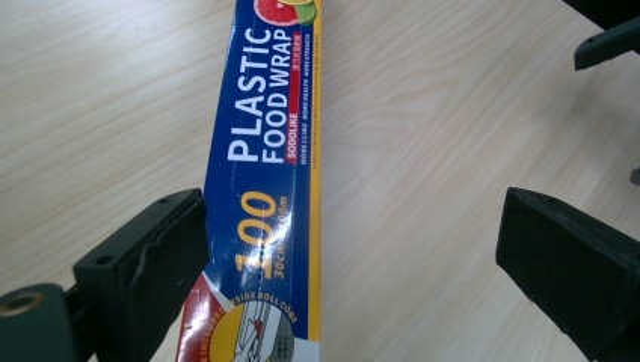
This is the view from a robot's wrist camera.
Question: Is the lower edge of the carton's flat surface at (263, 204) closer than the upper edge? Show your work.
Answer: Normal (right, down, forward): (0.13, -0.42, -0.90)
Result: yes

